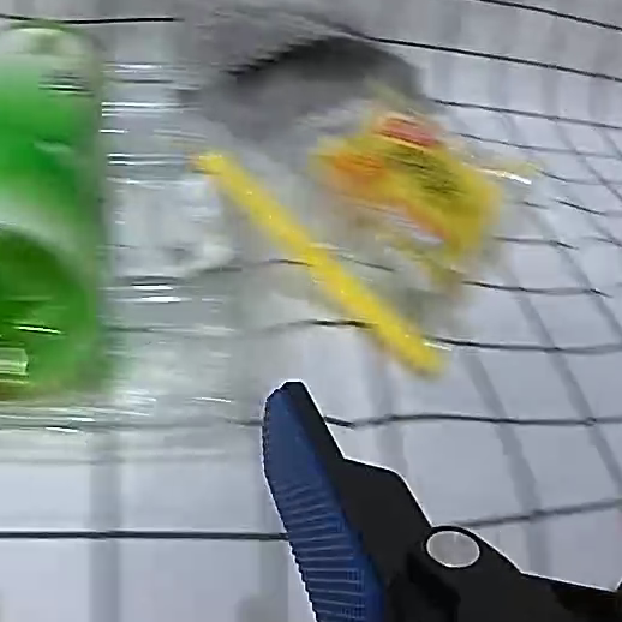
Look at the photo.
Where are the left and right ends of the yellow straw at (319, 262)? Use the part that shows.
(199, 151) and (436, 374)

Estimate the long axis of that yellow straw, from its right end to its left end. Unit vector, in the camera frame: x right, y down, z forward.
(-0.73, -0.69, -0.03)

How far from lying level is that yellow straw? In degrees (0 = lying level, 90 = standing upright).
21°

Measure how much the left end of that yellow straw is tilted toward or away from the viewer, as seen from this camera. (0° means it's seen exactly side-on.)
0°

